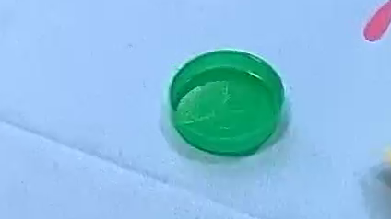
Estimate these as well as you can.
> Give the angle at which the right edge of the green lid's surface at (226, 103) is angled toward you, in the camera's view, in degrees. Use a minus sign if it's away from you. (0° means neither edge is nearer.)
-3
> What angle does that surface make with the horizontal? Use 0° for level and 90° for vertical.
8 deg
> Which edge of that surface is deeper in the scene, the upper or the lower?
The upper edge
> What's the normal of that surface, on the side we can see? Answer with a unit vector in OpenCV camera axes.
[0.00, -0.52, -0.86]
